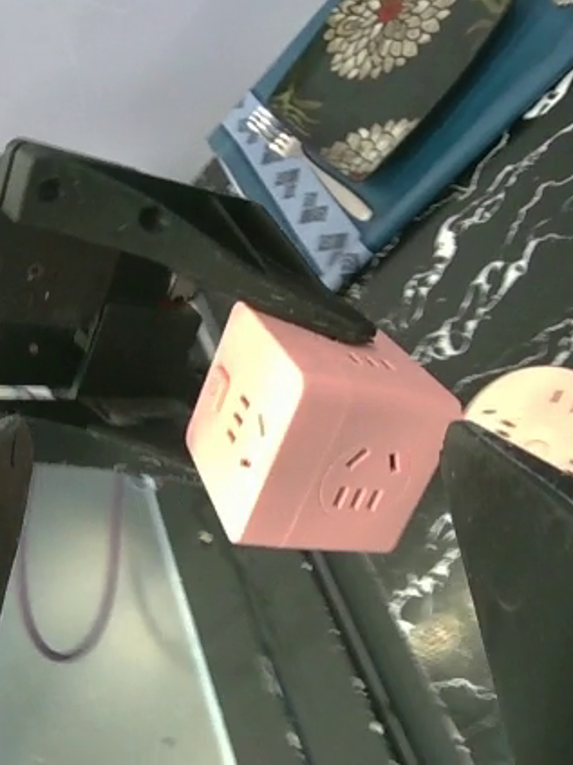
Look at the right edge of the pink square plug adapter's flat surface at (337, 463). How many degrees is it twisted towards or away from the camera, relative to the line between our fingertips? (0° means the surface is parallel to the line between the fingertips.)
away from the camera by 17°
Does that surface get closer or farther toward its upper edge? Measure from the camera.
closer
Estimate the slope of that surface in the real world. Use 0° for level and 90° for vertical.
77°
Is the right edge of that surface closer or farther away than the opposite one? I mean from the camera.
farther away
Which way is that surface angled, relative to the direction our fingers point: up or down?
up
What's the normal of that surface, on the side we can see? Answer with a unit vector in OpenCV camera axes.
[0.35, 0.49, -0.80]
